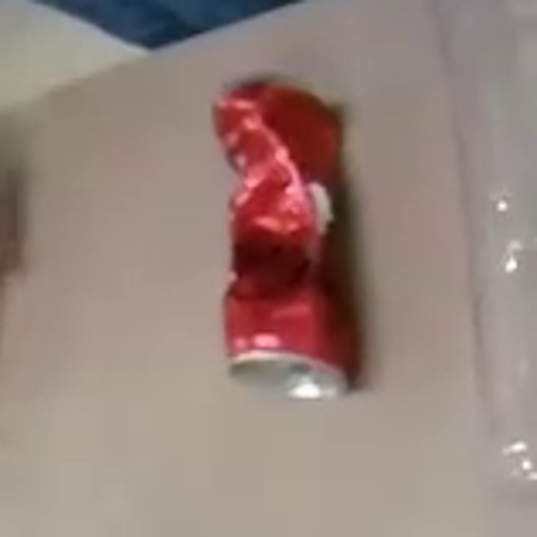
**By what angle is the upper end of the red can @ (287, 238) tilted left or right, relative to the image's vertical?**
left by 1 deg

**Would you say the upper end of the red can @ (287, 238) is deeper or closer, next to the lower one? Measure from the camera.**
deeper

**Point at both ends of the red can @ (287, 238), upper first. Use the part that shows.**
(280, 83) and (284, 393)

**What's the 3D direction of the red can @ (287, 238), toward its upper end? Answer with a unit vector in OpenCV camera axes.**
[0.06, -0.90, 0.43]

